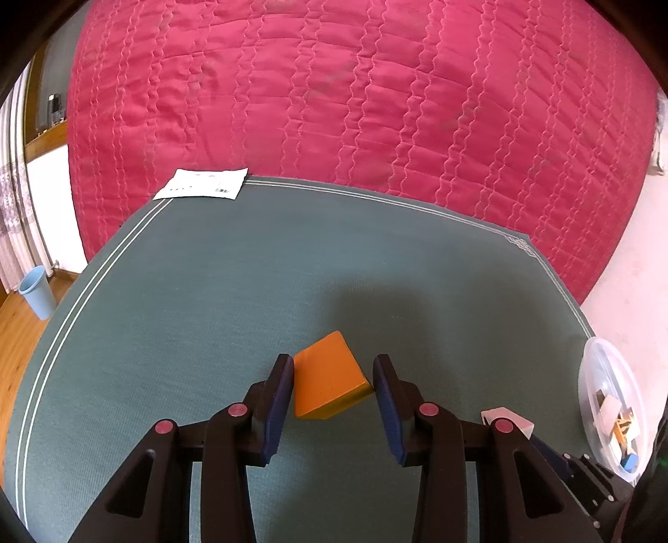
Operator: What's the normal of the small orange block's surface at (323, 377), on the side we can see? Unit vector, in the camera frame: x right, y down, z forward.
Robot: x=-0.49, y=-0.76, z=-0.43
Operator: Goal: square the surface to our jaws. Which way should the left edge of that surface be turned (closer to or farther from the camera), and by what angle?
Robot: Turn it 30° closer to the camera
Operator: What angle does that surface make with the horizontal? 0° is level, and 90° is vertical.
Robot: 40°
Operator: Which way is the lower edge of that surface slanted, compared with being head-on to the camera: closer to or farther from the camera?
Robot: Closer
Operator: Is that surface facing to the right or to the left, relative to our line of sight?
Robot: Left
